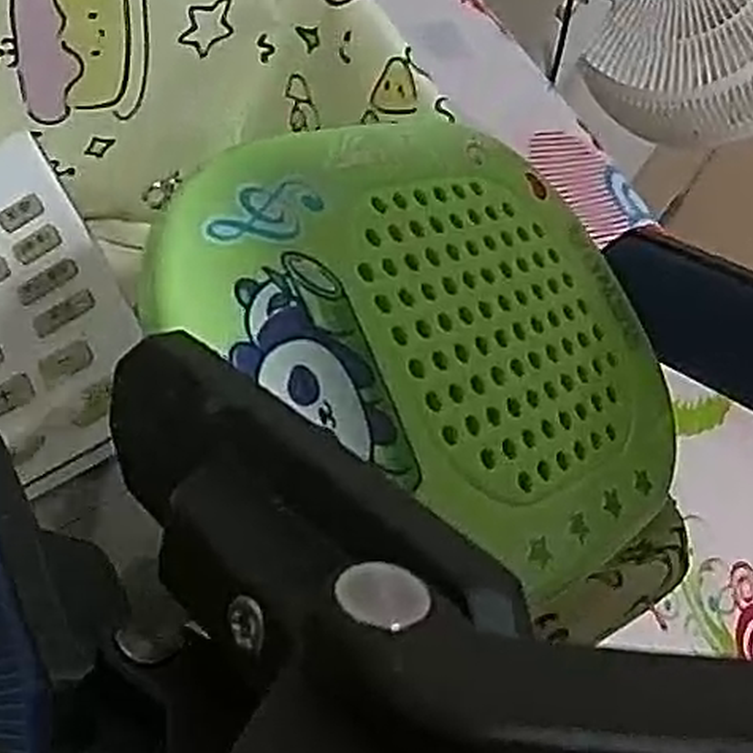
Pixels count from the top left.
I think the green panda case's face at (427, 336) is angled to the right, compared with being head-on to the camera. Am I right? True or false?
true
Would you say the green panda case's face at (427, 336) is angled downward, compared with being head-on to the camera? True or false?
false
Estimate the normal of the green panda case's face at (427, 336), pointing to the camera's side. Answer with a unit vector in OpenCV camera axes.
x=0.57, y=-0.45, z=-0.69
